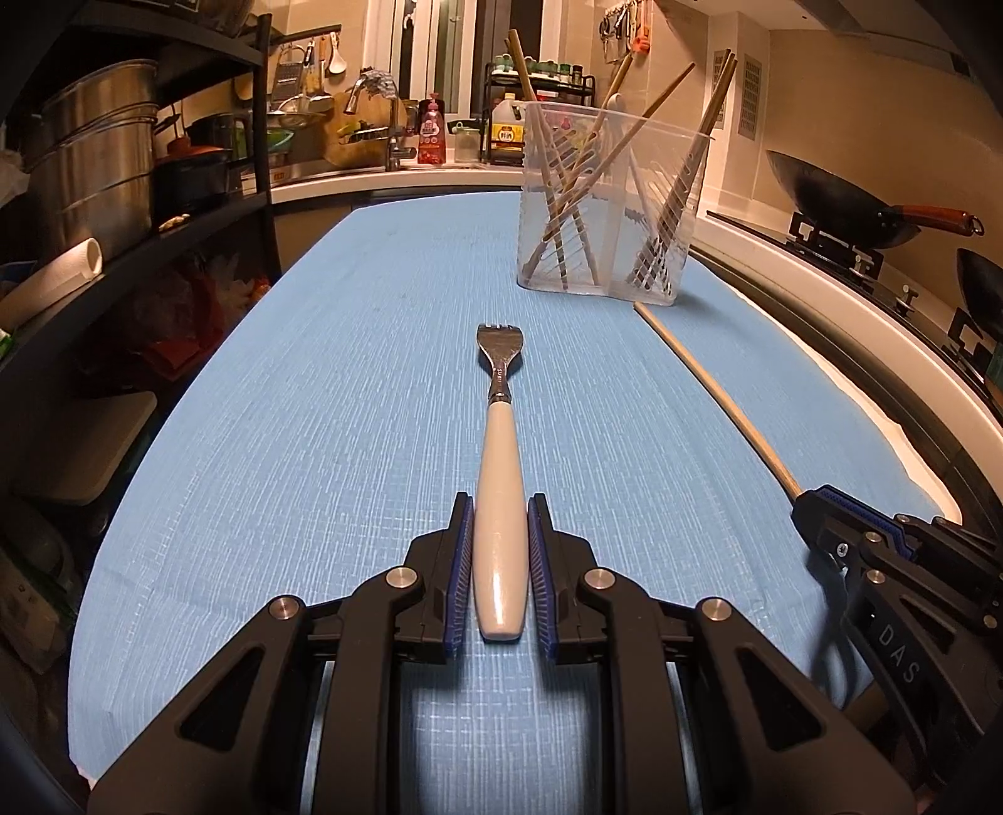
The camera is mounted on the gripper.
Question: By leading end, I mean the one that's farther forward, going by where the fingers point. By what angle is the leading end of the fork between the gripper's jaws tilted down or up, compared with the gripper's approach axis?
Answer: Up by 21 deg.

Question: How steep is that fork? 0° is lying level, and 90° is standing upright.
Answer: 3 deg.

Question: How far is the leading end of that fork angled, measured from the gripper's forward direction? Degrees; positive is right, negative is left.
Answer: 0

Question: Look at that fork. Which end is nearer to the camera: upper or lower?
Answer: The lower end.

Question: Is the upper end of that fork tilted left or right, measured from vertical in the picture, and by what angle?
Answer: Left by 1 deg.

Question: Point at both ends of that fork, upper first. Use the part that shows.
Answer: (x=498, y=324) and (x=502, y=639)

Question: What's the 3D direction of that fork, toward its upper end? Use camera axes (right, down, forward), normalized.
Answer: (-0.01, -0.59, 0.81)

